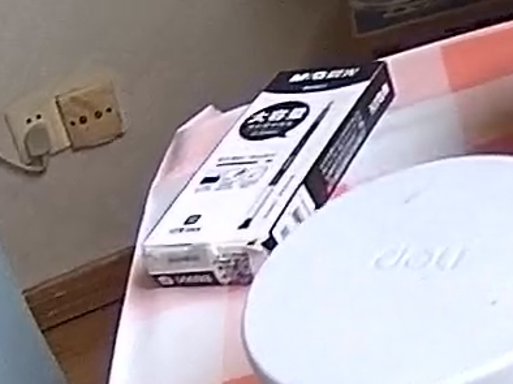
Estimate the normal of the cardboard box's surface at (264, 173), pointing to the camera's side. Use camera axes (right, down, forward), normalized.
[-0.31, -0.83, -0.47]

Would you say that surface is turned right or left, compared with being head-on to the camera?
left

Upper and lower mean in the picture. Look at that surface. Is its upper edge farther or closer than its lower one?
farther

